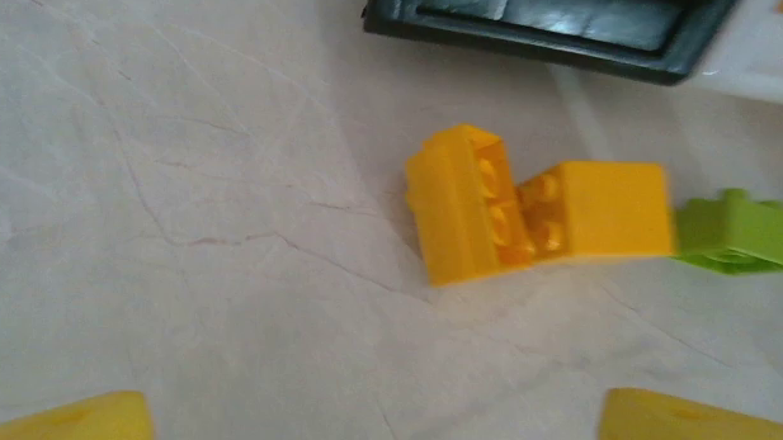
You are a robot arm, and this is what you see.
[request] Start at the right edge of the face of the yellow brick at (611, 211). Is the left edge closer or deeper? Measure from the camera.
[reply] Closer
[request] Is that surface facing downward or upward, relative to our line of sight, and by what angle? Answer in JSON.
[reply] {"direction": "up", "degrees": 13}
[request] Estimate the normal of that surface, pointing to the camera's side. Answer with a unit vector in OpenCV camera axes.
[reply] [0.22, -0.17, -0.96]
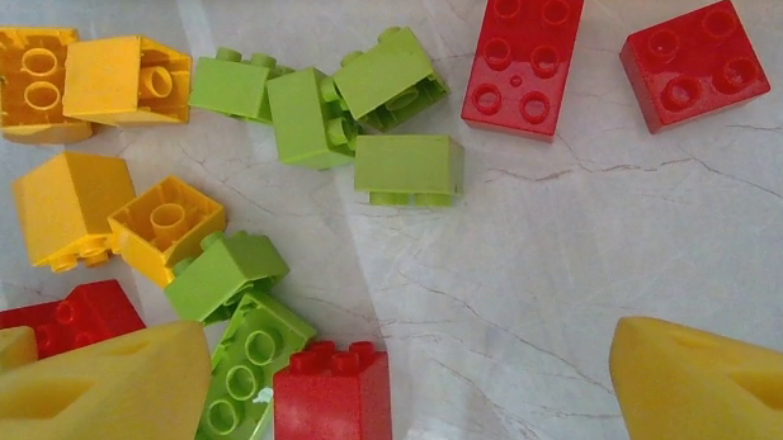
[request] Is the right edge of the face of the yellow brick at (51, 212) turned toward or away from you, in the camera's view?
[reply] Toward
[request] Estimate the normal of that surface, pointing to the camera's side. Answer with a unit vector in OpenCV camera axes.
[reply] [-0.32, 0.01, -0.95]
